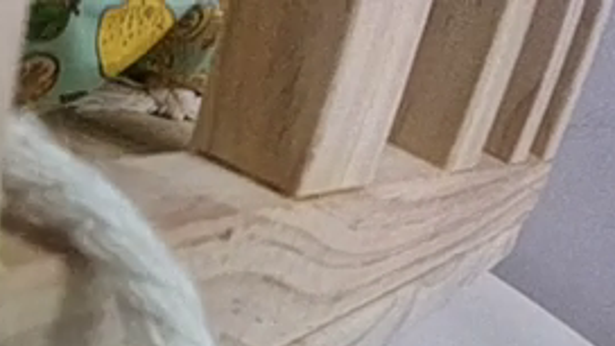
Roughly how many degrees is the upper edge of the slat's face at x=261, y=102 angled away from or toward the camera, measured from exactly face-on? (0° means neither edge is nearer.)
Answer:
toward by 3 deg
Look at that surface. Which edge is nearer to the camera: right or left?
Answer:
right
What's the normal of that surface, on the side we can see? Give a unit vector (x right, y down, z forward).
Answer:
[-0.37, 0.11, -0.92]
